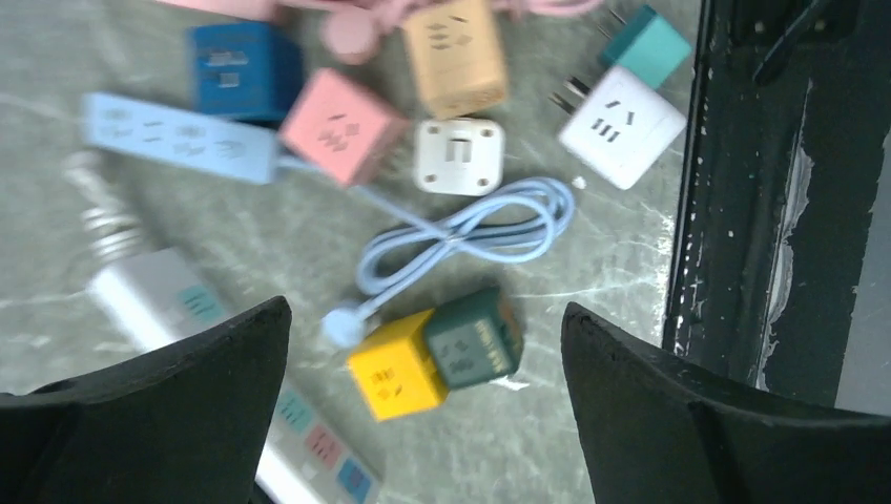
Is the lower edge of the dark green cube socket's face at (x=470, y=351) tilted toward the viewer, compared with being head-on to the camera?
no
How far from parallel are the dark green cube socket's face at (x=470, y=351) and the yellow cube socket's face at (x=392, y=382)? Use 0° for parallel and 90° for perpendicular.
3 deg
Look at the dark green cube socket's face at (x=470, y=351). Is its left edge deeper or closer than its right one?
deeper
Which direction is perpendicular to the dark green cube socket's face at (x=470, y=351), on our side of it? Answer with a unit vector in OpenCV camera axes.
[-0.27, 0.24, -0.93]
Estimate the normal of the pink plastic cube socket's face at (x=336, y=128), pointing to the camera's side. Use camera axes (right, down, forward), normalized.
[-0.18, 0.19, -0.97]
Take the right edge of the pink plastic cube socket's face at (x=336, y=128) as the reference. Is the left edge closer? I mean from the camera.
no
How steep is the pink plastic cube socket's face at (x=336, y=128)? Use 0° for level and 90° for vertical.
1 deg
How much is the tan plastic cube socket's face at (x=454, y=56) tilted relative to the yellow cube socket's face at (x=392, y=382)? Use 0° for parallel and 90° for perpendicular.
13 deg
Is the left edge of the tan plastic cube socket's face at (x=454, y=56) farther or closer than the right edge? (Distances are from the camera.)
farther
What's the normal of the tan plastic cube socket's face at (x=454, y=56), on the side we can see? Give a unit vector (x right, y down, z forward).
[-0.19, 0.09, -0.98]
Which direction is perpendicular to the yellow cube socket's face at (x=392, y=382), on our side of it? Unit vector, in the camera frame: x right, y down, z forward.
[-0.30, 0.27, -0.91]
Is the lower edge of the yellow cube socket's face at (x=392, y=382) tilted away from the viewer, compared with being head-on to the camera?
yes
